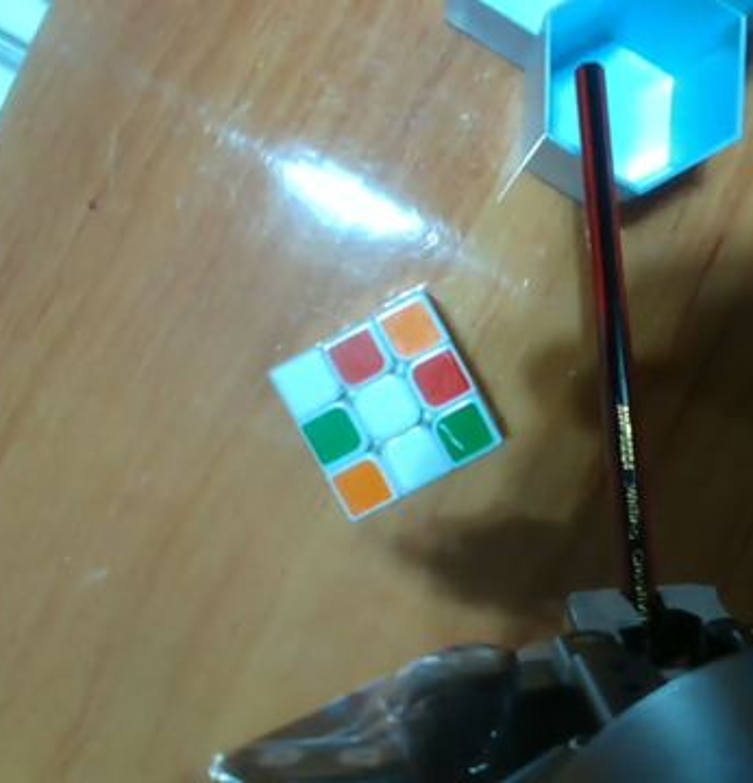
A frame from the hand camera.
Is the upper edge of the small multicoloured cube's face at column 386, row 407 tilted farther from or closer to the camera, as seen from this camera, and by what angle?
7 degrees closer

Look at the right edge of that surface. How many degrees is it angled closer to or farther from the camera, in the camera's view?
3 degrees closer

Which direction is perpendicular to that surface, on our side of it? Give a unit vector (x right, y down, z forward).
[-0.06, 0.10, -0.99]

